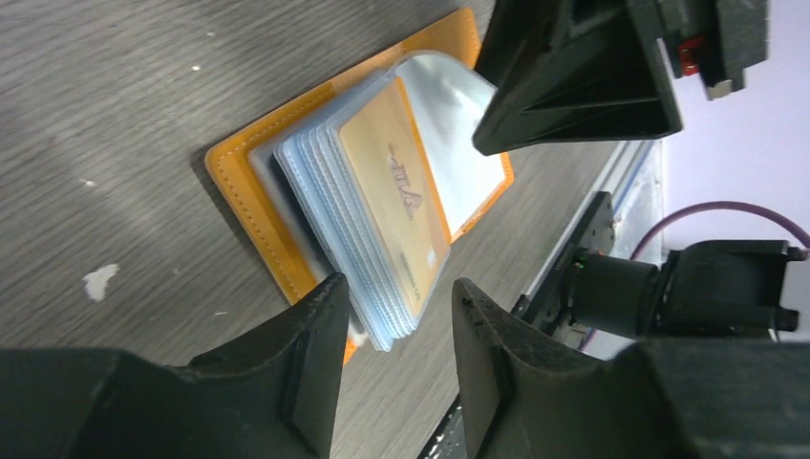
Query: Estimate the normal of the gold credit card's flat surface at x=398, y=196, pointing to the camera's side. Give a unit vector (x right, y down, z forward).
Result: [0.87, -0.05, -0.49]
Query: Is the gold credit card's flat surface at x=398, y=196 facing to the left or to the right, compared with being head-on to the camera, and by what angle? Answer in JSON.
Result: {"direction": "right", "degrees": 60}
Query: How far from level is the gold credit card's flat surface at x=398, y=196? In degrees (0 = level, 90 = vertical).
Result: 18°
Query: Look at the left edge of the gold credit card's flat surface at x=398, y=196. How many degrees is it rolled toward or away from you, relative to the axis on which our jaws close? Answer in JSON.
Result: {"direction": "toward", "degrees": 61}
